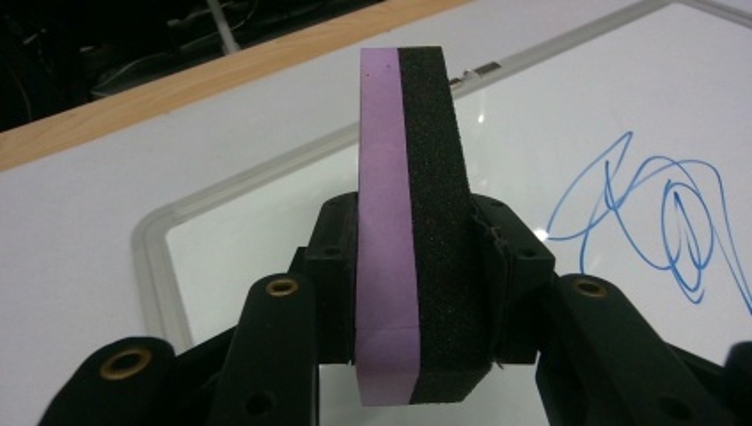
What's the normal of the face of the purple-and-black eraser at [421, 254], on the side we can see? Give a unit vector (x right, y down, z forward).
(0.01, -0.53, -0.85)
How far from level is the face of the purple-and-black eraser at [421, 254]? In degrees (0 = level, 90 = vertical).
10 deg
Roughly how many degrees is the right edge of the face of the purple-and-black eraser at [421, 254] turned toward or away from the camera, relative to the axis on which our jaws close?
1 deg away from the camera
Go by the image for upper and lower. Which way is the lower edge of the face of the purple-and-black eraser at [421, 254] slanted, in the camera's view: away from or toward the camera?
toward the camera
